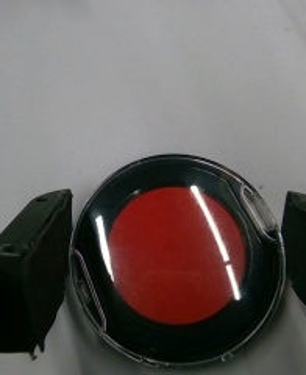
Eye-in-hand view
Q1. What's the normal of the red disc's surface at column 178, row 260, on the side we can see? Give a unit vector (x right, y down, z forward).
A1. [0.00, -0.35, -0.94]

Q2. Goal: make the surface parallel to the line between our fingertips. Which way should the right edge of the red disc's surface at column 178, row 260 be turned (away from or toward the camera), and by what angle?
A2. Turn it 2° away from the camera

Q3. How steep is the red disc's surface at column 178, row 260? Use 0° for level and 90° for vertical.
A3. 1°

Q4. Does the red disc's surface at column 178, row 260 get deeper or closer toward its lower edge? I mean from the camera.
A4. Closer

